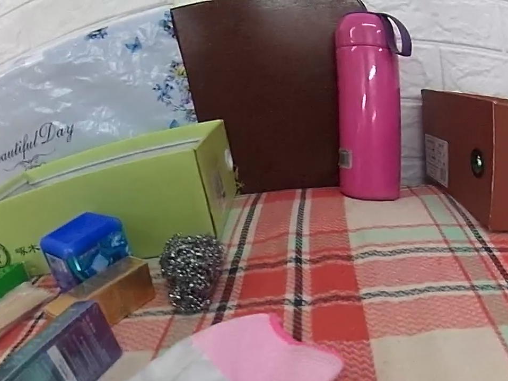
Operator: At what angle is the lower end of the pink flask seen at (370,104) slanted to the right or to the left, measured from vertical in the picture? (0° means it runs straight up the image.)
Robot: 1 degree to the left.
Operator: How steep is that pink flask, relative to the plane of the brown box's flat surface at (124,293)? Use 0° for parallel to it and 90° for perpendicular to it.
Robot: 5 degrees.
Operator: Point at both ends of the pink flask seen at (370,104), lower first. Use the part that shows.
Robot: (366,199) and (368,12)
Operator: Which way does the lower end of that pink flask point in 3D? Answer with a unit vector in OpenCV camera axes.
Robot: [-0.01, 0.99, 0.13]
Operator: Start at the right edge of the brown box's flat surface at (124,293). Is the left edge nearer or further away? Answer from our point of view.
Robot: Nearer.
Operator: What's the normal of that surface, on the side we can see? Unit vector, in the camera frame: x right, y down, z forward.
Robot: [0.80, -0.01, -0.60]
